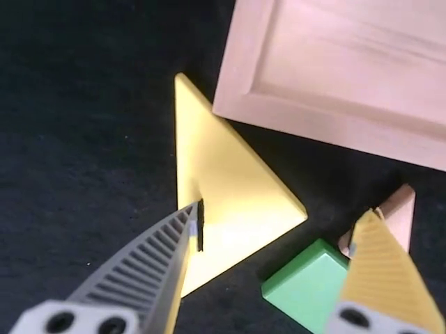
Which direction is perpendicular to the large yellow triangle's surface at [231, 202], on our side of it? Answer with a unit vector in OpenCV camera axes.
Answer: x=-0.04, y=0.42, z=-0.91
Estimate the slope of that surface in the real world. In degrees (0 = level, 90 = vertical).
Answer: 1 degree
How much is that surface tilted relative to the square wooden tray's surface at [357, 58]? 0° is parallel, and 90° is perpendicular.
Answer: 2 degrees
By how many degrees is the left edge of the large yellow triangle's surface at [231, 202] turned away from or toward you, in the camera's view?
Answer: 1 degree away from me
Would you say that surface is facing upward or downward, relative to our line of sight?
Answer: downward
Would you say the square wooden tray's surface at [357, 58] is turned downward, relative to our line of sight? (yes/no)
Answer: yes
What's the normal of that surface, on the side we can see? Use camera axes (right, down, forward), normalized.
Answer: x=0.00, y=0.44, z=-0.90
